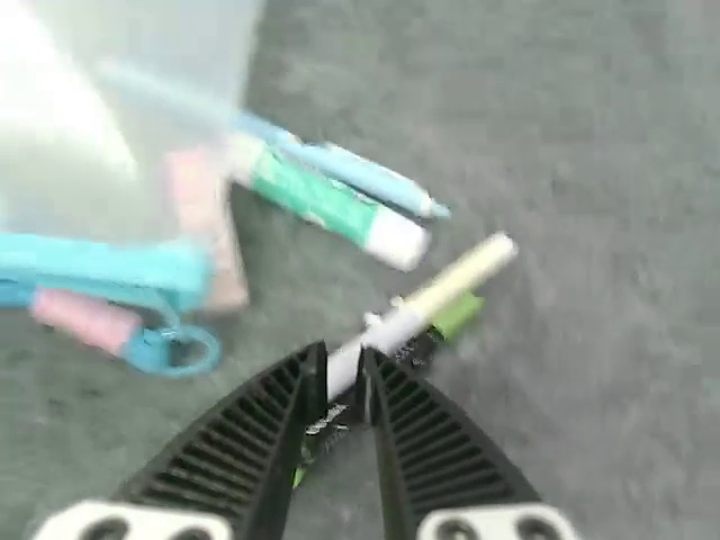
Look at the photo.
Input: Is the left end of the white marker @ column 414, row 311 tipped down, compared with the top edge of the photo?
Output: Yes
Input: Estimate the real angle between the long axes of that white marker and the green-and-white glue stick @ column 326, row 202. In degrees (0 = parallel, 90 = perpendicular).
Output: 60°
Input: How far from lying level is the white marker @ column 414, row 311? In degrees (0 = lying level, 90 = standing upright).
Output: 0°
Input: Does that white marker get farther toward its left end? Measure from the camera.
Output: No
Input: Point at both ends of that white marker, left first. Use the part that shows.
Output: column 316, row 382 and column 512, row 240
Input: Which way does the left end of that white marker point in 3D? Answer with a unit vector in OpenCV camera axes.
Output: (-0.77, 0.49, -0.41)
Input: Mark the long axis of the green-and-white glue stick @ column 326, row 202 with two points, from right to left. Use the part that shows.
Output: column 422, row 255 and column 224, row 146
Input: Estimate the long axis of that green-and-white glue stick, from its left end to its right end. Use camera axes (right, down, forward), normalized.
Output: (0.87, 0.47, 0.14)
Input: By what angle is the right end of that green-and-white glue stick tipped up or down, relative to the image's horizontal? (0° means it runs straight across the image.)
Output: 29° down
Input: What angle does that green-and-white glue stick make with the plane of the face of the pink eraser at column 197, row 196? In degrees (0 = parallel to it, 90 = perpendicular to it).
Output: 0°
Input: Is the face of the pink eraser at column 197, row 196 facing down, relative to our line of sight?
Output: No
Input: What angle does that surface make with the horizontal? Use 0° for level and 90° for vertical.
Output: 1°
